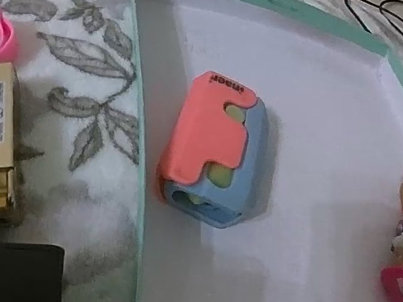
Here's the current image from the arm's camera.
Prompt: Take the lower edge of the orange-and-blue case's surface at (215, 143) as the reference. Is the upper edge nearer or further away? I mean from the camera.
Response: further away

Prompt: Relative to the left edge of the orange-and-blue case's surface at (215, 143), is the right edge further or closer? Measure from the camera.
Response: further

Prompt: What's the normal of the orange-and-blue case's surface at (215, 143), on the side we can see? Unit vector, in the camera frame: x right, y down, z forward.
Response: (0.34, -0.52, -0.78)

